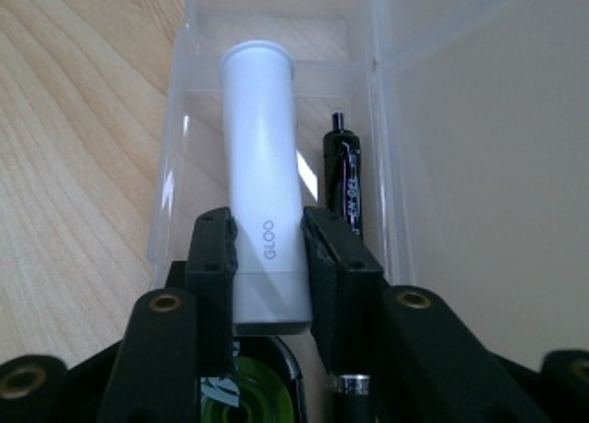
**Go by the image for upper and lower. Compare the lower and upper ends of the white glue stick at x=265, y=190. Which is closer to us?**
Lower

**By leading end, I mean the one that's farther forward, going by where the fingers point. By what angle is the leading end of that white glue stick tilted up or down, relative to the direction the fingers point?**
58° up

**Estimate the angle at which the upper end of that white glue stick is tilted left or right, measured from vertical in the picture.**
4° left

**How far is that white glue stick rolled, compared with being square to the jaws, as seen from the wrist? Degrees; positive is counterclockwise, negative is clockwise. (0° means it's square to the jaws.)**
4

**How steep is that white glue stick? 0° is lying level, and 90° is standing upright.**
5°

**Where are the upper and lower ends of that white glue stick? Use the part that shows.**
x=254, y=40 and x=275, y=334

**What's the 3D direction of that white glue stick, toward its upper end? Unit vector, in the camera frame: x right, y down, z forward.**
(-0.08, -0.97, 0.23)

